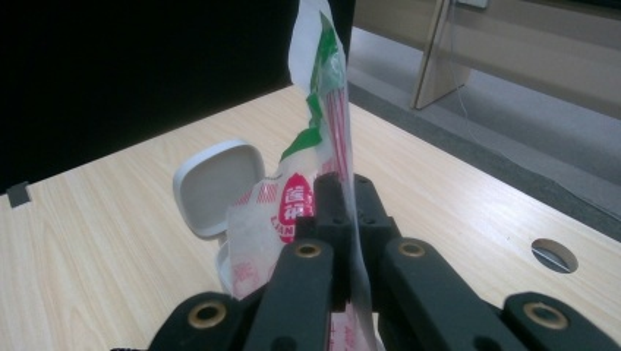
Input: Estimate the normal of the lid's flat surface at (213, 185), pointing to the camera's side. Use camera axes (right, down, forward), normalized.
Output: x=0.71, y=0.46, z=-0.53
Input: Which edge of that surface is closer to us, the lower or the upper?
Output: upper
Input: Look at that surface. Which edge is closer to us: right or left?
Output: left
